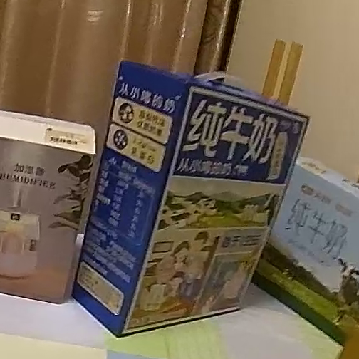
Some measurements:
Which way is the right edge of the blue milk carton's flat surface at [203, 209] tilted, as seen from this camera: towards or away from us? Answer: away from us
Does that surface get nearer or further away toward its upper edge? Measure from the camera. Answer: nearer
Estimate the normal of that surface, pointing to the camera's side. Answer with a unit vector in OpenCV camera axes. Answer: (0.69, 0.37, -0.63)
